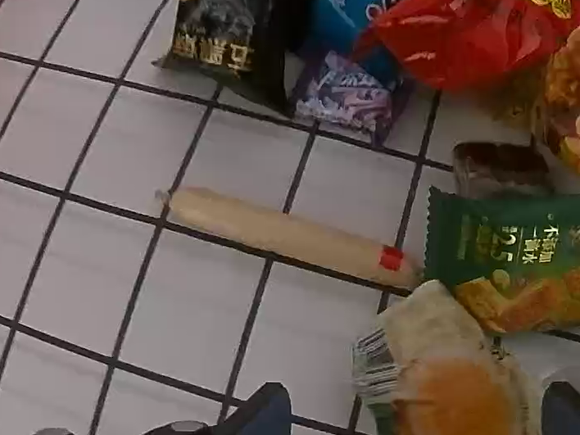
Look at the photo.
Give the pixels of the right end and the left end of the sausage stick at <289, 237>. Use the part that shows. <420, 279> and <158, 195>
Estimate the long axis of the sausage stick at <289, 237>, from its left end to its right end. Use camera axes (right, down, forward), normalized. (0.94, 0.30, -0.14)
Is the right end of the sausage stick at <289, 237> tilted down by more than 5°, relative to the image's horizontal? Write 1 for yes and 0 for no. 1
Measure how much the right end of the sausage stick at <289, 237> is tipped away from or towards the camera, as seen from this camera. 8° towards
